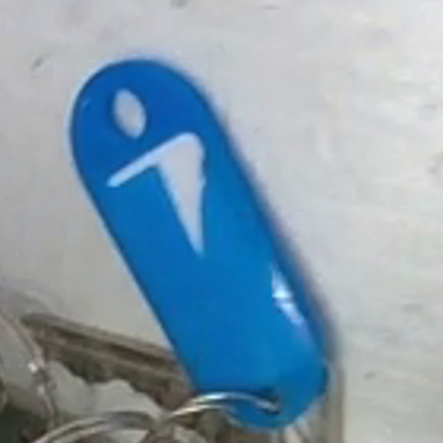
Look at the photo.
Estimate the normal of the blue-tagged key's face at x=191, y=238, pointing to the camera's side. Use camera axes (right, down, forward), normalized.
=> (-0.54, 0.27, -0.80)
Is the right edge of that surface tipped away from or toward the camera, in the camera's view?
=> toward
